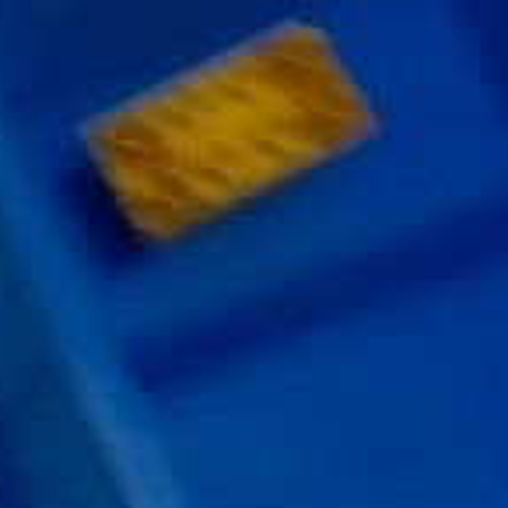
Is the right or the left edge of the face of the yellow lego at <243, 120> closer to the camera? Left
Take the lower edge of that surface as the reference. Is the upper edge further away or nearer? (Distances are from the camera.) Further away
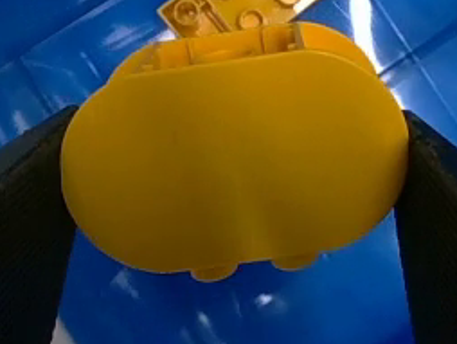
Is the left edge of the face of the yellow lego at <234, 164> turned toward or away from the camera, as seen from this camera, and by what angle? Away by 2°
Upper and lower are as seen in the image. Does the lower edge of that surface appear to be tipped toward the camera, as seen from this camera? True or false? False
